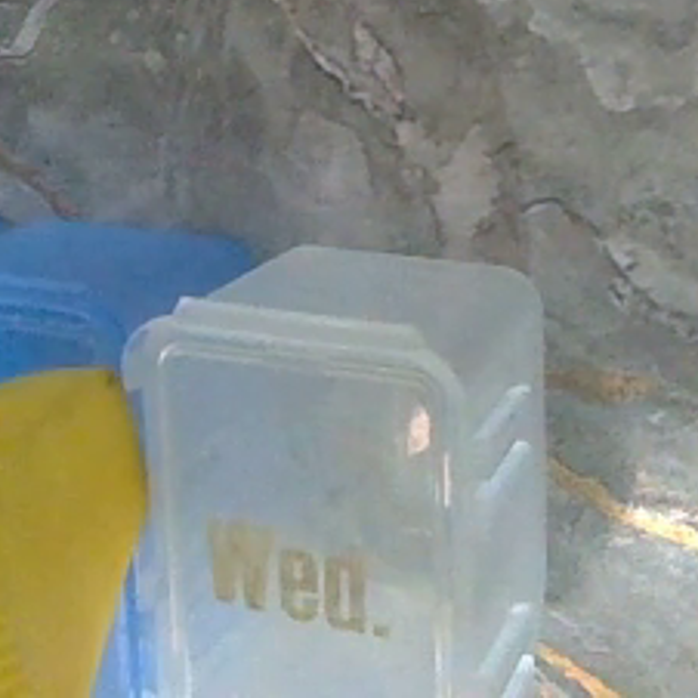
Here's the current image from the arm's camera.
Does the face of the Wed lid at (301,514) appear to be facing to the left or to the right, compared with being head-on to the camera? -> left
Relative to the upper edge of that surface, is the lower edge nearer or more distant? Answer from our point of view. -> more distant
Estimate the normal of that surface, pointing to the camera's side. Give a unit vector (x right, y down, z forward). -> x=-0.34, y=0.40, z=-0.85
